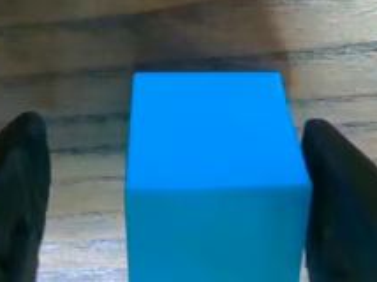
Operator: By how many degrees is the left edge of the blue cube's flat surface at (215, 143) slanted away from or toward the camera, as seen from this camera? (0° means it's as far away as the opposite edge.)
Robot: toward the camera by 4 degrees
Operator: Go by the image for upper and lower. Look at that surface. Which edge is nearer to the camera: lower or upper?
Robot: the lower edge
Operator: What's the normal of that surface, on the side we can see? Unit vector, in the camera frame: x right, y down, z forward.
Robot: (0.02, -0.76, -0.65)
